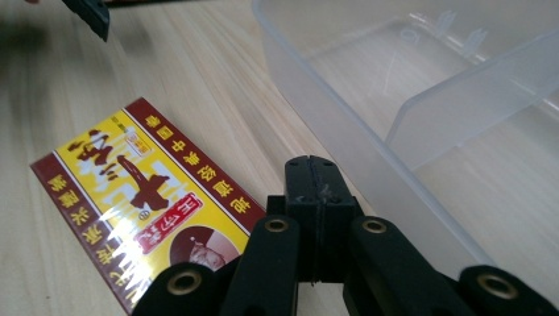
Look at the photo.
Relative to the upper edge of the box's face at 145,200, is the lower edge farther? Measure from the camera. no
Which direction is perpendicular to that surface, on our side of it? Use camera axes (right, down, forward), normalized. x=-0.03, y=-0.54, z=-0.84
